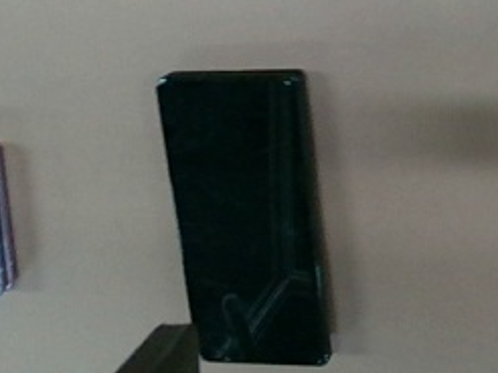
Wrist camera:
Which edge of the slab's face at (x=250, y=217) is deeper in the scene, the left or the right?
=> The left edge.
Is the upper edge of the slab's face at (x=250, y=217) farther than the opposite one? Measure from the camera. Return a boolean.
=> False
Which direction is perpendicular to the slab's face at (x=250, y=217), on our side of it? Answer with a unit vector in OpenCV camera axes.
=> x=-0.33, y=0.41, z=-0.85
